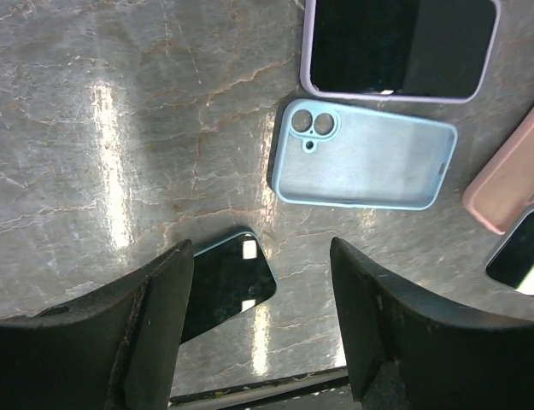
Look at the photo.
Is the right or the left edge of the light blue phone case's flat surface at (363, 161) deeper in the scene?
right
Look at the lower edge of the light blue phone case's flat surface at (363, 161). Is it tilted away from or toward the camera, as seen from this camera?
away
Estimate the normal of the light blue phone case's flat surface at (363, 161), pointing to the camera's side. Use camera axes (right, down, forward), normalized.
x=0.28, y=0.36, z=-0.89
